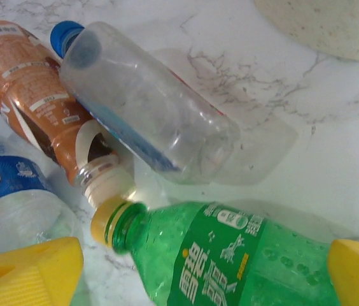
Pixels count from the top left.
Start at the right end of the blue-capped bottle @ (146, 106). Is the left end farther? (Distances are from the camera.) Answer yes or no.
Yes.
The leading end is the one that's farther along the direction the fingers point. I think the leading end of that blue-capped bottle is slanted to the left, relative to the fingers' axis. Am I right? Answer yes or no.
Yes.
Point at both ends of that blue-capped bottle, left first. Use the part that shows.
(58, 23) and (217, 173)
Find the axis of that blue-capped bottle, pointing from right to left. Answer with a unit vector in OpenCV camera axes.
x=-0.66, y=-0.64, z=0.39
